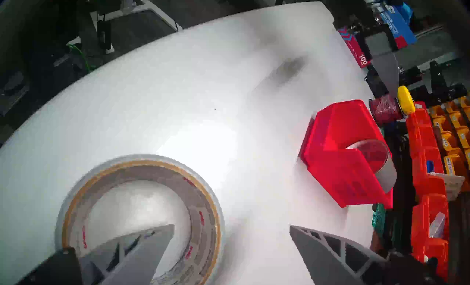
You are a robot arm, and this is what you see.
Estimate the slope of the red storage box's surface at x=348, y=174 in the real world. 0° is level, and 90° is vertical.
87°.
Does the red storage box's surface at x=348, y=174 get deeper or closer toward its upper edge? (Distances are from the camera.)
Closer.
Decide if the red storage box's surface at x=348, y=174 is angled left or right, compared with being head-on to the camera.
Left.
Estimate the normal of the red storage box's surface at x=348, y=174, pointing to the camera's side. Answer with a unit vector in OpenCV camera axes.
x=-0.49, y=0.67, z=-0.56
